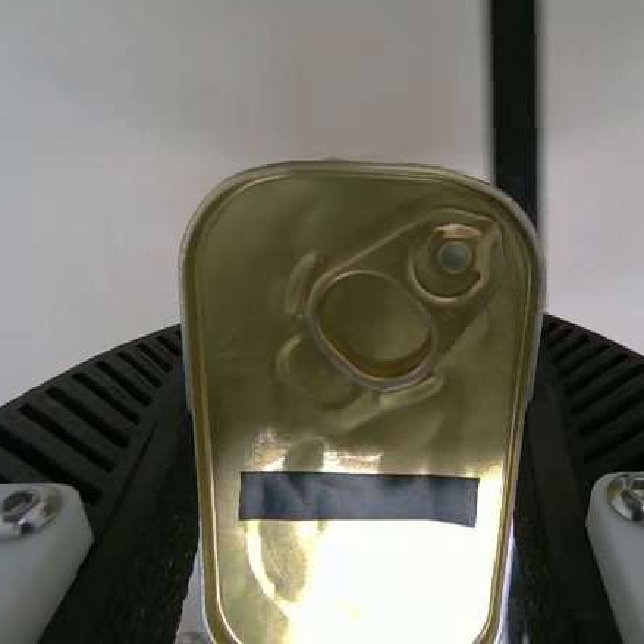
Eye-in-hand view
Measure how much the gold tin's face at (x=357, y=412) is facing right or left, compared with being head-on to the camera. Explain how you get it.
Normal (right, down, forward): [-0.13, 0.22, -0.97]
Result: Left by 4 deg.
